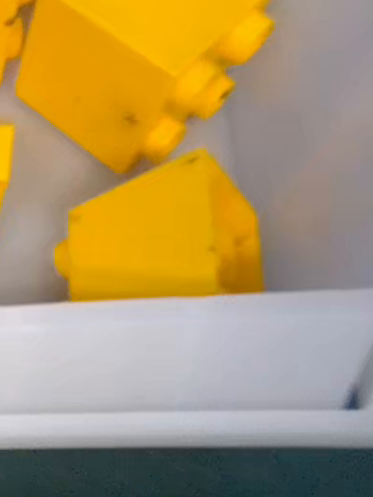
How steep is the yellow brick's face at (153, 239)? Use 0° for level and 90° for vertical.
19°
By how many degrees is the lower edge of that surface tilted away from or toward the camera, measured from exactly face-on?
toward by 30°
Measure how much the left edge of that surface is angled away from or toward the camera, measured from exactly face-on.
0°
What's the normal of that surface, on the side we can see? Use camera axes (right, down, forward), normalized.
[0.03, -0.49, -0.87]
